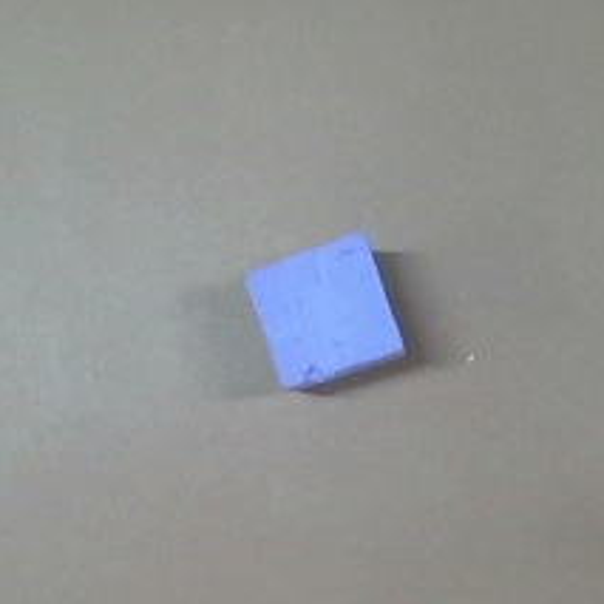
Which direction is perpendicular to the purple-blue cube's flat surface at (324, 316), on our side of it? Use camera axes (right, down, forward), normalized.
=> (-0.02, -0.13, -0.99)
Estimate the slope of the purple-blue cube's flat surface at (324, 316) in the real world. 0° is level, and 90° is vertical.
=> 5 deg
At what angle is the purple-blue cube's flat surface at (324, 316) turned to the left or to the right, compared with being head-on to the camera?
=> 0 deg
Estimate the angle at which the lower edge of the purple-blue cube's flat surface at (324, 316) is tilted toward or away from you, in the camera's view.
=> toward me by 7 deg
